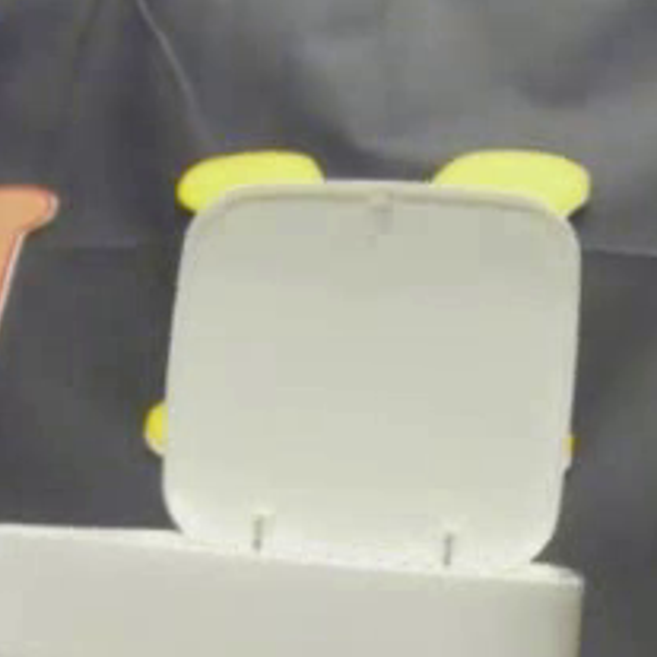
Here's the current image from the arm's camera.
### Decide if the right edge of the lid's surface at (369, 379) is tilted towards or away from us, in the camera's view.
Towards.

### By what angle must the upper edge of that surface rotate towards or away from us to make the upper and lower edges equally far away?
Turn it 4 degrees towards us.

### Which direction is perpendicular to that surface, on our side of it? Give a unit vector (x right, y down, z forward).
(-0.24, -0.11, -0.97)

